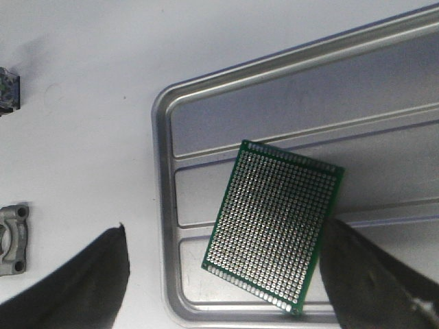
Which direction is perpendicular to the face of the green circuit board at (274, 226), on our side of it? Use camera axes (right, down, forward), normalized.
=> (-0.41, -0.13, -0.90)
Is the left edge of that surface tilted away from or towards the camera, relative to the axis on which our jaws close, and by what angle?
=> 24° away from the camera
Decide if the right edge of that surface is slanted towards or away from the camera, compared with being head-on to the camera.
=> Towards the camera
